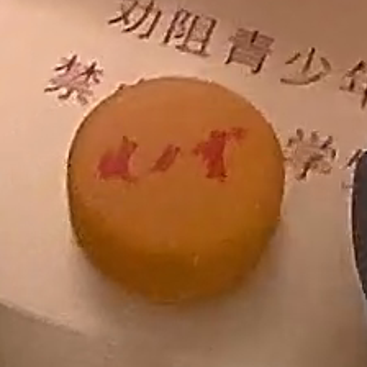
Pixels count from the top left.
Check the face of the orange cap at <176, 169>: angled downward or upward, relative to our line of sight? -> Up
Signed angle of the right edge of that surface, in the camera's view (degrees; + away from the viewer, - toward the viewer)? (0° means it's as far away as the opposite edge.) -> -5
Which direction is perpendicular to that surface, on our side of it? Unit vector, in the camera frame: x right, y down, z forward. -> [-0.07, -0.39, -0.92]
